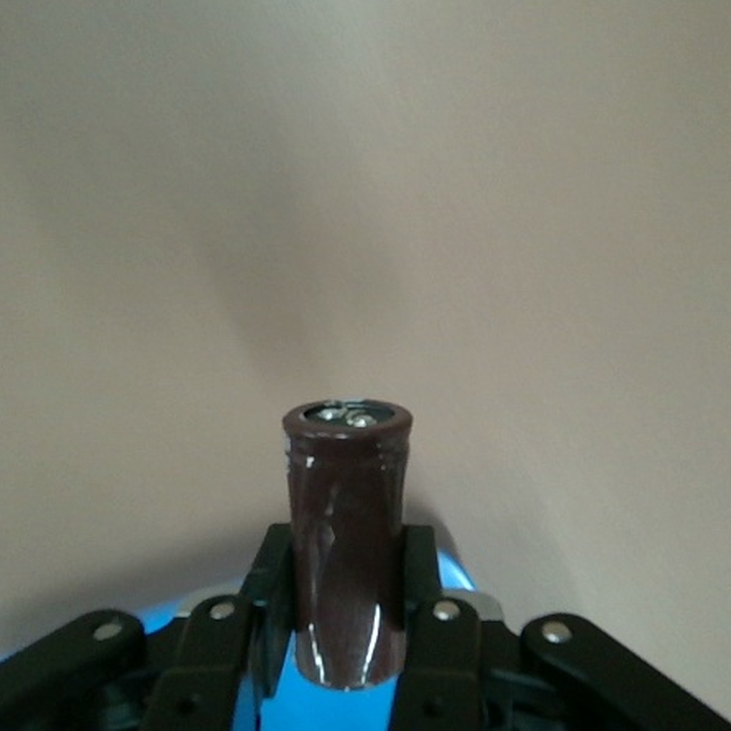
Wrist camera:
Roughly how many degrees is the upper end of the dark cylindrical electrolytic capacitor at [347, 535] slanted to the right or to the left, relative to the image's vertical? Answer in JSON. {"direction": "left", "degrees": 3}
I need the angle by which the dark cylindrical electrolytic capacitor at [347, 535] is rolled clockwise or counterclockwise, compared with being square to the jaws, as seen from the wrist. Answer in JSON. {"direction": "CCW", "degrees": 1}
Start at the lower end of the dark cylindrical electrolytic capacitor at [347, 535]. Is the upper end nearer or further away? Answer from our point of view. nearer
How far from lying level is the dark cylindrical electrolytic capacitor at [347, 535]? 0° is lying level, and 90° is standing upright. 5°
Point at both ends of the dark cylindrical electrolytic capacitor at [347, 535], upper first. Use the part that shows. [341, 400] and [354, 688]
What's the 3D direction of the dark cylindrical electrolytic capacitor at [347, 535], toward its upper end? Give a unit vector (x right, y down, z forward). (-0.04, -0.98, -0.21)
